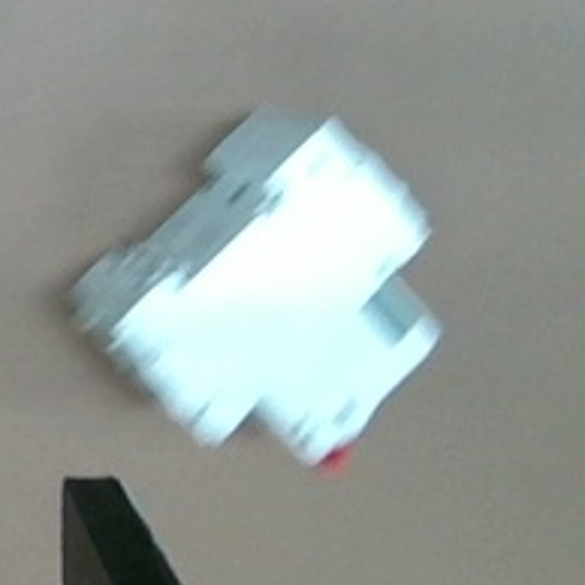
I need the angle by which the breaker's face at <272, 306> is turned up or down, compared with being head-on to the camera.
down by 15 degrees
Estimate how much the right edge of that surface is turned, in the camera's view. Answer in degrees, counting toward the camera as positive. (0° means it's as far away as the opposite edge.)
-30
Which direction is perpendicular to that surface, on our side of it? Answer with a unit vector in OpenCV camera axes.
[0.50, 0.22, -0.84]
